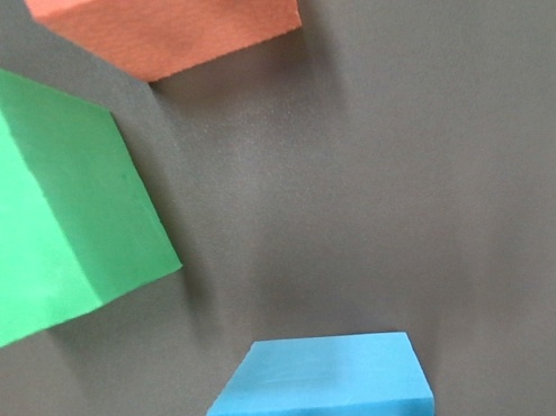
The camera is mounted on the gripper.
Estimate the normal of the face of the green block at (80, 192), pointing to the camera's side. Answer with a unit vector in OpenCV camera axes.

(0.92, -0.38, -0.13)

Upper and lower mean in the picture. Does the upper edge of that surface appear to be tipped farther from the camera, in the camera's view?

yes

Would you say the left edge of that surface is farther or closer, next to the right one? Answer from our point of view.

closer

